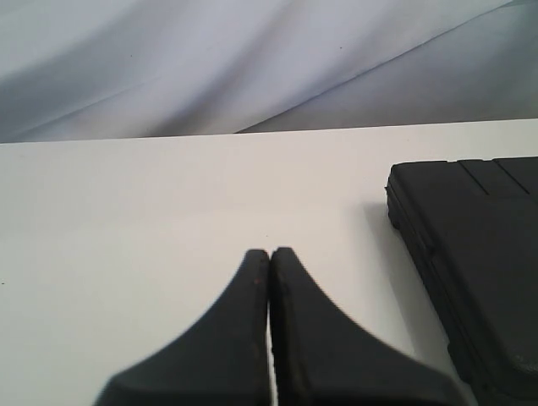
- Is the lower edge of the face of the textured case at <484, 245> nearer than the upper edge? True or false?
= true
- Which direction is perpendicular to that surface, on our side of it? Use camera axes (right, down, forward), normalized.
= (-0.05, -0.84, -0.54)
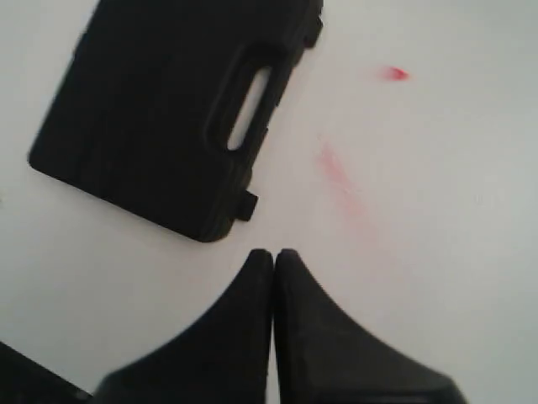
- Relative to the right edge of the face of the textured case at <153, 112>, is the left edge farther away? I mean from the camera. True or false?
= true
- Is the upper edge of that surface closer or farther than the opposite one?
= farther
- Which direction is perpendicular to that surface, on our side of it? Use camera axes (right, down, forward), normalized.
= (-0.26, -0.08, -0.96)
